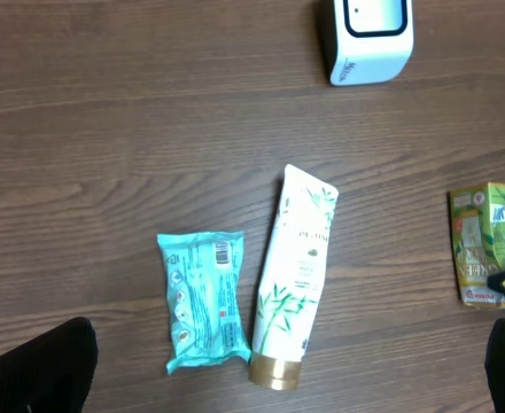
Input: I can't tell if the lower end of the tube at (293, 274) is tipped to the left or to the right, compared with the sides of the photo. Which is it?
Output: to the left
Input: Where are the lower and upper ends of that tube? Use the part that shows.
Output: (272, 388) and (312, 169)
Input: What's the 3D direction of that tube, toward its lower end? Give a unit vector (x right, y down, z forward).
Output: [-0.21, 0.95, -0.23]
